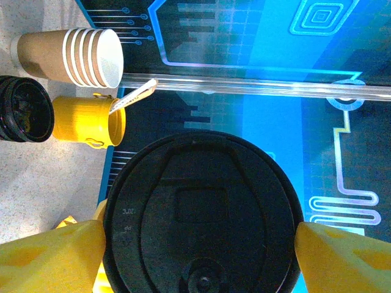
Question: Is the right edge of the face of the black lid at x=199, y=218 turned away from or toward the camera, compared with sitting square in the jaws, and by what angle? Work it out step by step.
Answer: Normal (right, down, forward): x=-0.02, y=-0.26, z=-0.97
Line between the fingertips: x=1.00, y=0.00, z=-0.02
Result: 0°.

